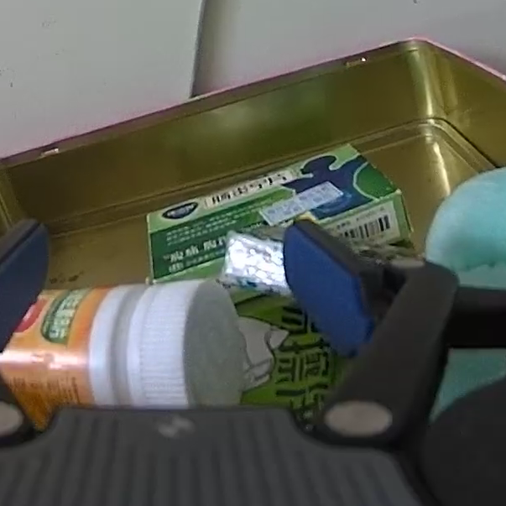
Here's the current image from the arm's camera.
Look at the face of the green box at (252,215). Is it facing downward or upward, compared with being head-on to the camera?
Up.

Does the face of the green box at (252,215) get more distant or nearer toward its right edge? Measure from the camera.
Nearer.

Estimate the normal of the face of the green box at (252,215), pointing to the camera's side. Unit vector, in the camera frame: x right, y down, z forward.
[-0.27, -0.82, -0.50]

